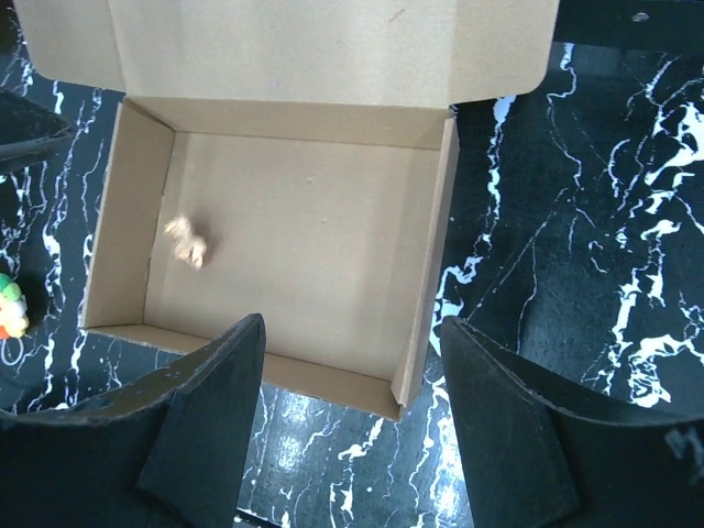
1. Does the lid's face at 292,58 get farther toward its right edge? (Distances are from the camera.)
nope
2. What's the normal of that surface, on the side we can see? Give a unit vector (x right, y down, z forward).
x=-0.32, y=0.38, z=-0.87
